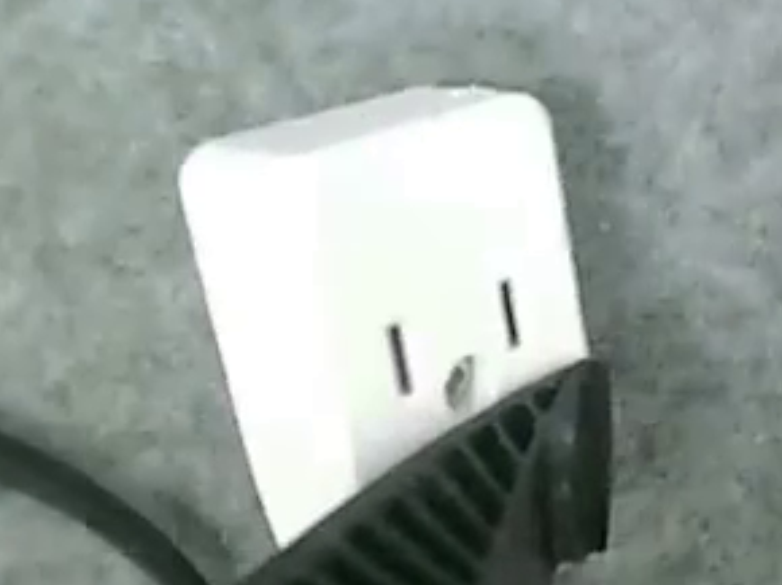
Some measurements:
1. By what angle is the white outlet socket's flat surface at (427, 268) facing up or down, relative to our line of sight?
Down by 13 degrees
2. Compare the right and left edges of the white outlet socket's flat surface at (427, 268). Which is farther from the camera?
Right
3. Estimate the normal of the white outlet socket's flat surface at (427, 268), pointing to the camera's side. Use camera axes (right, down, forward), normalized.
x=0.54, y=0.20, z=-0.82
